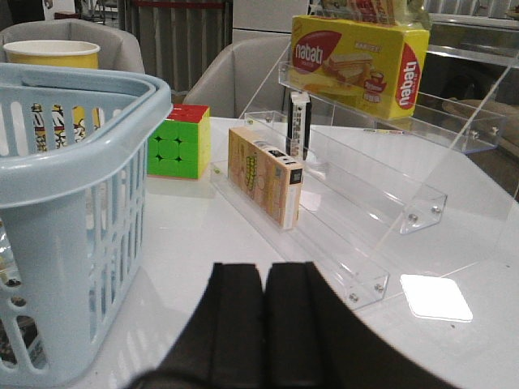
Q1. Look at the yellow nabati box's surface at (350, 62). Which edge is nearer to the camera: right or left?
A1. The right edge.

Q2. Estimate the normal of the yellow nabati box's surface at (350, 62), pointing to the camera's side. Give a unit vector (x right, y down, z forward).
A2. (-0.85, 0.25, -0.46)

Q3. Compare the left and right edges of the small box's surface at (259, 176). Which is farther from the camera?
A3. The left edge.

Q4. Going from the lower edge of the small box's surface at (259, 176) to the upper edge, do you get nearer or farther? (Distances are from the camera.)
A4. Nearer.

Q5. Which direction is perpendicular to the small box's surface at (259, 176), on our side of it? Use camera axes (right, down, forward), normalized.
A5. (-0.87, 0.18, -0.46)

